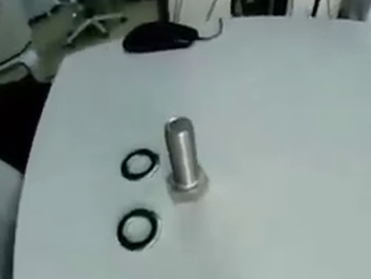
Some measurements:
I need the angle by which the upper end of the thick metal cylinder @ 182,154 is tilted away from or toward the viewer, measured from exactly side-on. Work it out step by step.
Ends: upper 177,117; lower 188,191
Axis, lower to upper (right, down, forward): x=-0.10, y=-0.73, z=-0.67
Result: toward the viewer by 46 deg

